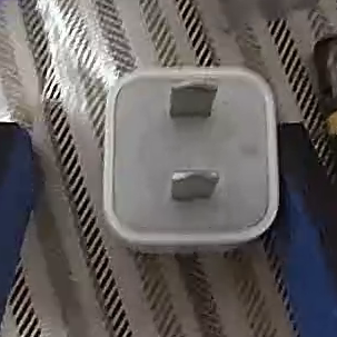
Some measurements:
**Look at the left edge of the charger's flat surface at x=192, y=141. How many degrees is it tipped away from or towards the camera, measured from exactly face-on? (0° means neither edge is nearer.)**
9° towards the camera.

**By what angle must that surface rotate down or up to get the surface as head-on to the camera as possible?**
Turn it 18° down.

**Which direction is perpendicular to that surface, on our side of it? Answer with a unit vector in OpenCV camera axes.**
x=0.11, y=-0.27, z=-0.96

